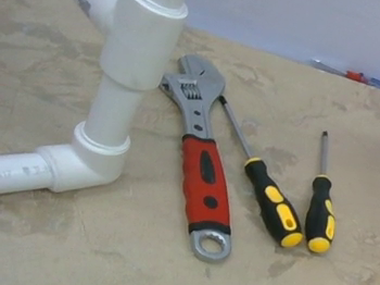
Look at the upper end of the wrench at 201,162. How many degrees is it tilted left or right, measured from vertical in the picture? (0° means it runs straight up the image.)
7° left

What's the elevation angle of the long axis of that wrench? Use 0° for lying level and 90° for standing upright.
1°

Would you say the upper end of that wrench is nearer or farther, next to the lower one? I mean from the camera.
Farther

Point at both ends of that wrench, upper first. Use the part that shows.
188,54 and 214,261

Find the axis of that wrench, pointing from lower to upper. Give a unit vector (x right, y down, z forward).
[-0.03, -0.71, 0.70]

